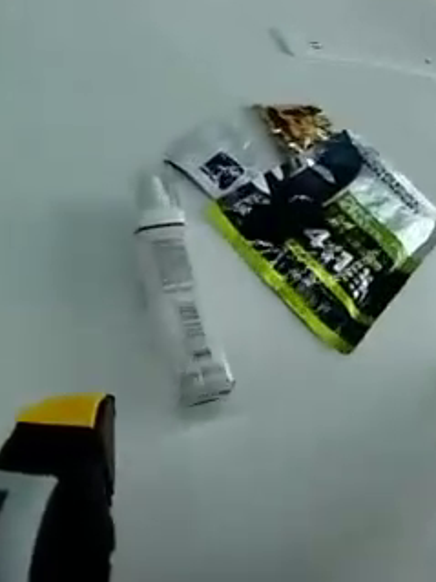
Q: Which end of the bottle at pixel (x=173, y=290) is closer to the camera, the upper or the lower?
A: the lower end
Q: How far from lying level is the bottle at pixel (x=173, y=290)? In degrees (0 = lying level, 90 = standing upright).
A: 1°
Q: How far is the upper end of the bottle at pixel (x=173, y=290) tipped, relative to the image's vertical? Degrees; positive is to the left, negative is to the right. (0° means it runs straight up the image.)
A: 14
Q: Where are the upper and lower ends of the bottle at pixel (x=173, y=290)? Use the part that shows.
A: (x=148, y=176) and (x=205, y=402)
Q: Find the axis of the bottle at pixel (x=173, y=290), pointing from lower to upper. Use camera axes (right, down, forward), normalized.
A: (-0.27, -0.88, 0.38)
